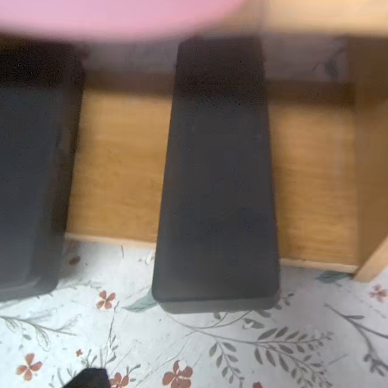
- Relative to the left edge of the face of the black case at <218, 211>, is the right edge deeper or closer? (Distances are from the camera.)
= closer
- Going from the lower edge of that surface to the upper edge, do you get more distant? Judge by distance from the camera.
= yes
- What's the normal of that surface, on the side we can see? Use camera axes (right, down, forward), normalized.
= (-0.22, -0.46, -0.86)
